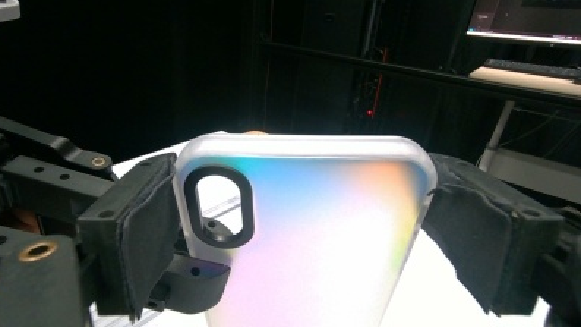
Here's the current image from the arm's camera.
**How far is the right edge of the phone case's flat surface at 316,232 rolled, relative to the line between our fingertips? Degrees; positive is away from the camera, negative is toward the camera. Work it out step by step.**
Normal (right, down, forward): x=0.00, y=0.50, z=-0.87
Line between the fingertips: x=1.00, y=0.00, z=0.07
Result: -3

